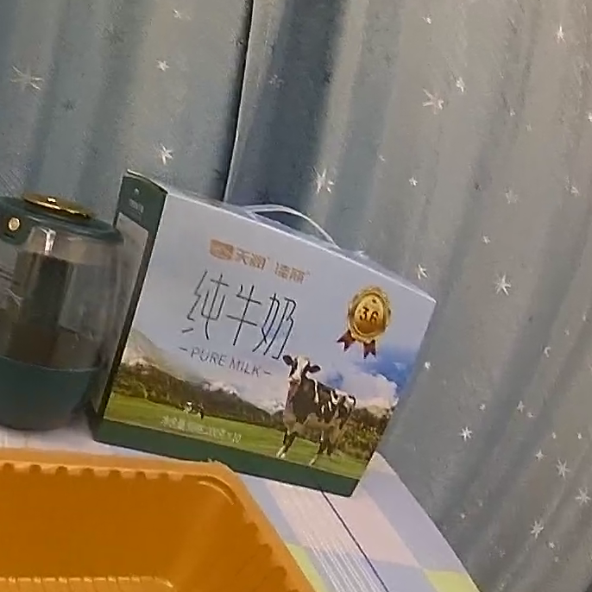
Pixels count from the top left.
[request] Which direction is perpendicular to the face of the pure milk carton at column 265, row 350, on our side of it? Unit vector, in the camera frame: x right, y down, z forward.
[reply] (0.46, 0.27, -0.85)
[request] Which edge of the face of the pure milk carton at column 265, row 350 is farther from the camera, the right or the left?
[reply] right
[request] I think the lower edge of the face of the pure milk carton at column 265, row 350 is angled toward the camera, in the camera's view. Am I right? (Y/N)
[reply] N
